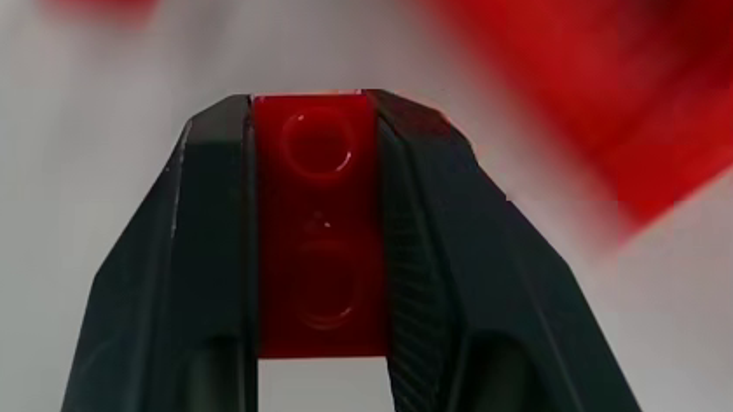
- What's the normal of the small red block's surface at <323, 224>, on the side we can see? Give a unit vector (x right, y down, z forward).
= (0.14, -0.10, -0.98)
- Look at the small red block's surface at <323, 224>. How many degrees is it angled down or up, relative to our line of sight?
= up by 4°
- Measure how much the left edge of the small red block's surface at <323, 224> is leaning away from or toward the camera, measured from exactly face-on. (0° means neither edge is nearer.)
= toward the camera by 5°
